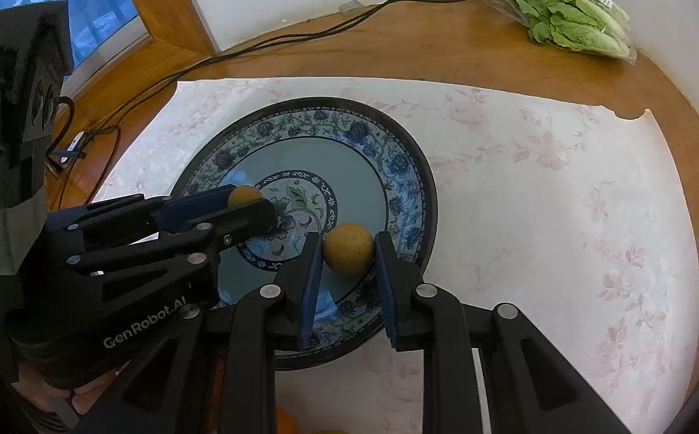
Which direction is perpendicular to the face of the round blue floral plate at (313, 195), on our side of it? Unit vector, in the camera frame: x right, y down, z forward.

[-0.20, -0.44, -0.87]

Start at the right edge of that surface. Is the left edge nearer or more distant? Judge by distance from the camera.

more distant

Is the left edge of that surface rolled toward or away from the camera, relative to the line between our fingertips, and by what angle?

away by 12 degrees

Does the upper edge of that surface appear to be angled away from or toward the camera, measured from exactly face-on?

away

